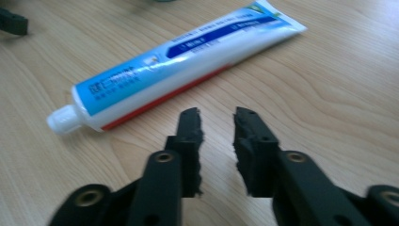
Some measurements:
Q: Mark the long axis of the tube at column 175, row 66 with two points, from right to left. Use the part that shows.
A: column 299, row 4 and column 52, row 130
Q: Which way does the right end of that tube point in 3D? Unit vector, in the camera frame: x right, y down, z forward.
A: [0.83, -0.49, 0.25]
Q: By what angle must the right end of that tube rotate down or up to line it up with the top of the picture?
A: turn it down by 27 degrees
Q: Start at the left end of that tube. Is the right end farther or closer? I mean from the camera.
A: farther
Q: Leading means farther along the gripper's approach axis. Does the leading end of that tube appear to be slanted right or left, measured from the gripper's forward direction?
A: right
